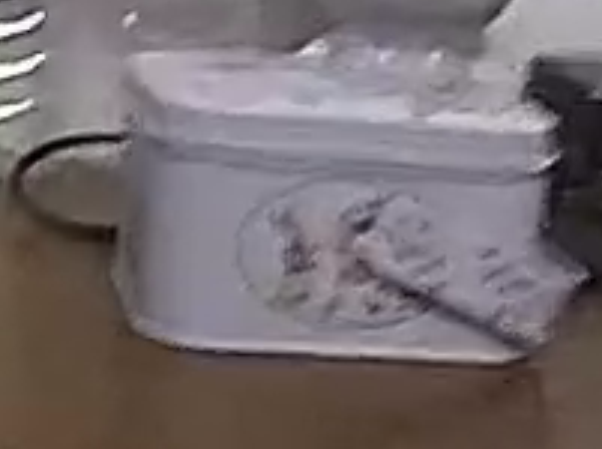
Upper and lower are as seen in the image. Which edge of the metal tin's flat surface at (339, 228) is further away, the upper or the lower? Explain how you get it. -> Normal (right, down, forward): [0.18, 0.19, -0.97]
Result: the lower edge
